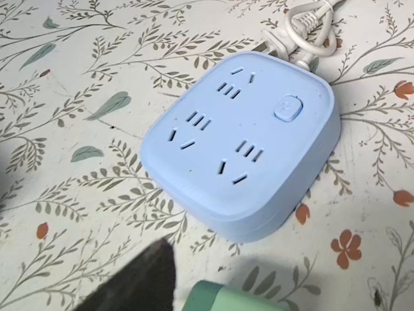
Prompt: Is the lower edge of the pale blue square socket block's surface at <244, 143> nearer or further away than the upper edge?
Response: nearer

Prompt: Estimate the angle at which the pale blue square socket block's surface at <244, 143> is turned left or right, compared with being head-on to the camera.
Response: left by 23°

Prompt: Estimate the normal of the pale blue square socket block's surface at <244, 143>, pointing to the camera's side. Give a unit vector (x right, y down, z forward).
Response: (-0.38, -0.54, -0.75)

